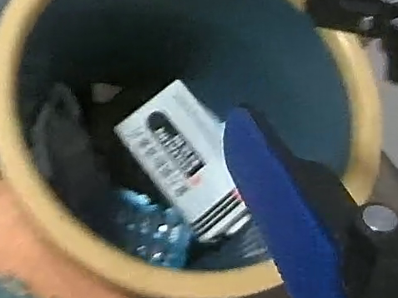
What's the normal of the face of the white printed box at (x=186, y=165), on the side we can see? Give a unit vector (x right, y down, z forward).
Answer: (0.26, -0.23, -0.94)
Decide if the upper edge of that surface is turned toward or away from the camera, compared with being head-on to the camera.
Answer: away from the camera
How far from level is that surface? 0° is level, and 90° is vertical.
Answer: 8 deg
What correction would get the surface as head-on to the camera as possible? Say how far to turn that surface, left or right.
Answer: turn it 14 deg left
